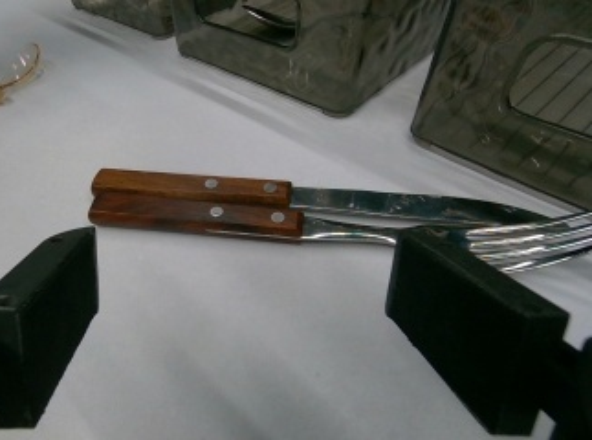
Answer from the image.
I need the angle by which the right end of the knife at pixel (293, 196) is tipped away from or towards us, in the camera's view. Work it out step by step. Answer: Ends: right (544, 220); left (92, 177)
Axis, left to right (right, down, forward): (0.99, 0.11, 0.04)
Result: 2 degrees away
